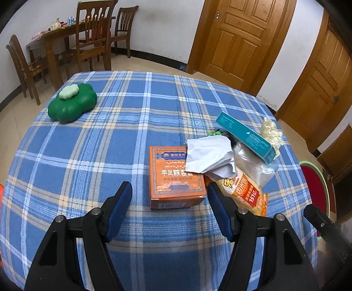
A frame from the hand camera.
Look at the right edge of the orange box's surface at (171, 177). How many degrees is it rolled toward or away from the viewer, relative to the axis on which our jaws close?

7 degrees away from the viewer

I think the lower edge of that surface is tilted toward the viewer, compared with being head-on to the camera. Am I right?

yes

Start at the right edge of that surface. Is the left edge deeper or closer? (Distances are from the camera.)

closer

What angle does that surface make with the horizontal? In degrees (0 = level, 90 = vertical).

3 degrees

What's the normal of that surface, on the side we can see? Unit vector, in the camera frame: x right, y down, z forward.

(0.17, -0.56, -0.81)

